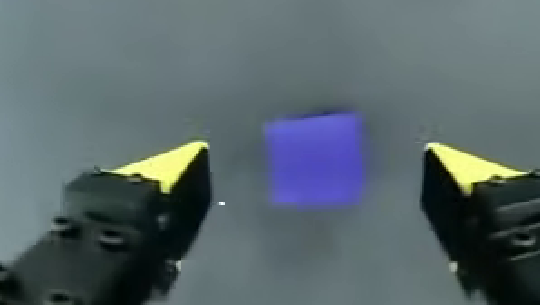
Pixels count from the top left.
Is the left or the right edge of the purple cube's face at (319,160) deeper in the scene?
the left edge
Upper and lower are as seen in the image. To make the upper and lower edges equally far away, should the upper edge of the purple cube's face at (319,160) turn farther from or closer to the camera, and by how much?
turn it farther from the camera by 7 degrees
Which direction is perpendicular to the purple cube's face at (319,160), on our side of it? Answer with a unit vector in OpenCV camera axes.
x=-0.29, y=0.09, z=-0.95
